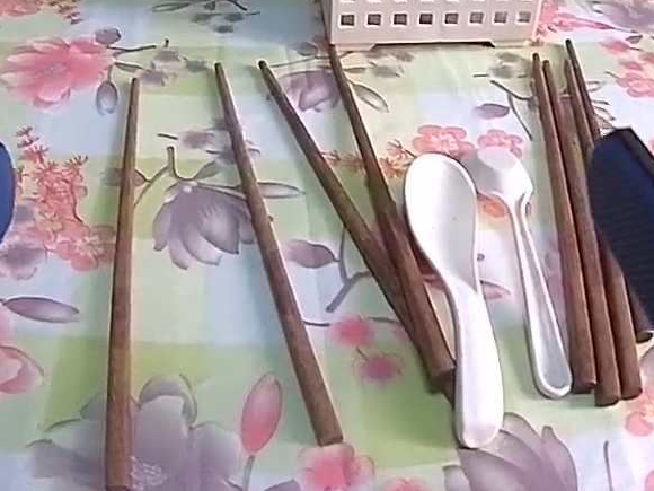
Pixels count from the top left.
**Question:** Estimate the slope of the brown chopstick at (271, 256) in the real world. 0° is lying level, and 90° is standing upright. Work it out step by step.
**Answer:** Ends: upper (217, 64); lower (331, 444)
Axis, lower to upper (right, down, forward): [-0.27, -0.71, 0.65]
Up: [0.05, -0.68, -0.73]
Result: 0°

